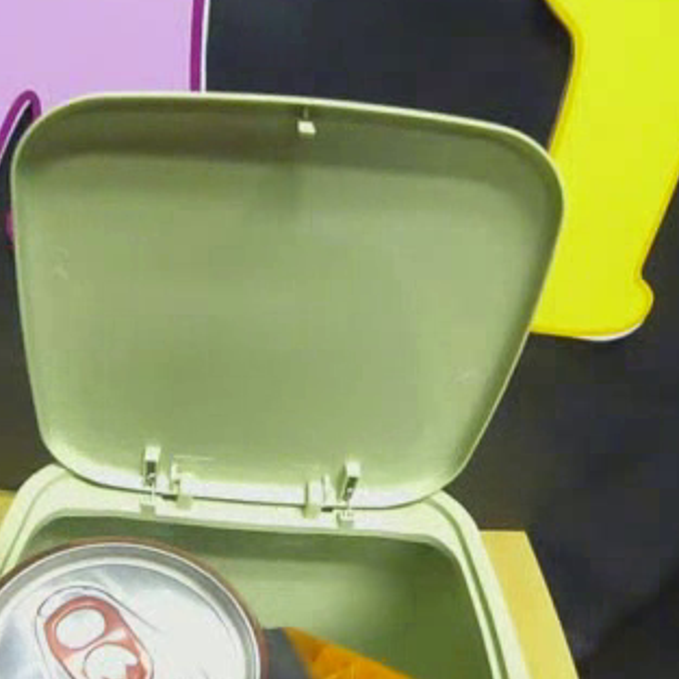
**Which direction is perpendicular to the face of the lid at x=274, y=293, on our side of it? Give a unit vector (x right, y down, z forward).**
[0.06, 0.55, -0.83]

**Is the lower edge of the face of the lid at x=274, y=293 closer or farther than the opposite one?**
Farther.

